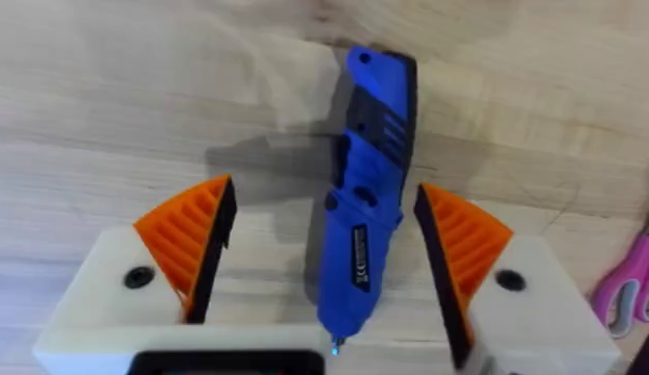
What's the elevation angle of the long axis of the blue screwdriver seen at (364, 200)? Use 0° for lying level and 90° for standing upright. 3°
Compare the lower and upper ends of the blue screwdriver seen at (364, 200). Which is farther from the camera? Lower
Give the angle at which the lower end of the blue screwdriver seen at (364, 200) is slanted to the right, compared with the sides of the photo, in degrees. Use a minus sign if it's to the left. -9
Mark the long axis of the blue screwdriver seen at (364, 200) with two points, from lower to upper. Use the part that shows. (338, 355) and (388, 49)
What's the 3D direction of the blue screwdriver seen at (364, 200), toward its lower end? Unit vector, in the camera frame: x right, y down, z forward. (-0.14, 0.97, 0.22)
